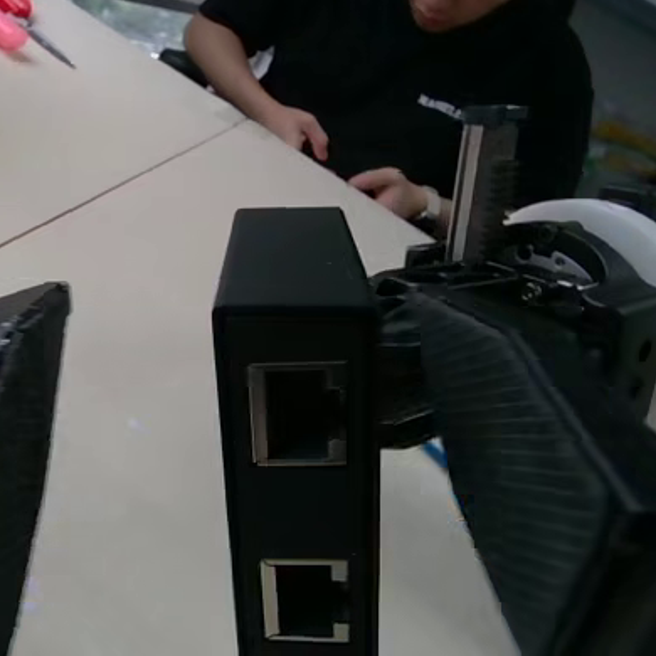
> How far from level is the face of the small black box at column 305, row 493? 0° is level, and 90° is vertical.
76 degrees
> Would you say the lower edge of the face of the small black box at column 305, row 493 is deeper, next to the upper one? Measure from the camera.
yep
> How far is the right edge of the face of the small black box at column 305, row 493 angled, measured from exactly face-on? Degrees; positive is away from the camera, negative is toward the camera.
6
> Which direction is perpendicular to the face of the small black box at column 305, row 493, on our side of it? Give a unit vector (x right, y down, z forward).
x=0.14, y=0.32, z=-0.94
